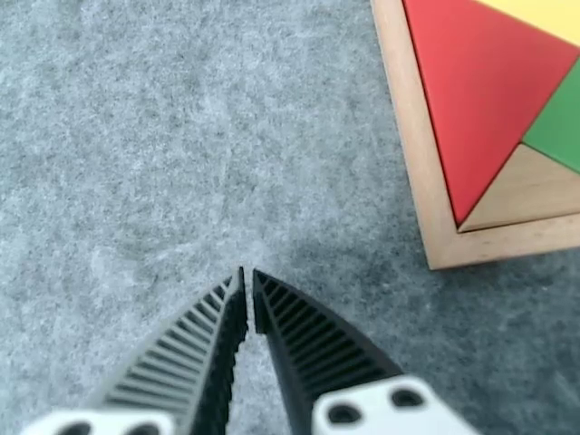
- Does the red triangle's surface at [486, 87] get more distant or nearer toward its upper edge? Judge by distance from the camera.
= more distant
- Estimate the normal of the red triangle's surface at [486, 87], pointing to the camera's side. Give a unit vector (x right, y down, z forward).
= x=-0.30, y=-0.17, z=-0.94
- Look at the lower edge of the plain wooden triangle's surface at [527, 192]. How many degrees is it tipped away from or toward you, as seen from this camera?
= 11° toward
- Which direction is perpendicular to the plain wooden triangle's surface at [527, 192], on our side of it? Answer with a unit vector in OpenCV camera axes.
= x=-0.26, y=-0.14, z=-0.96
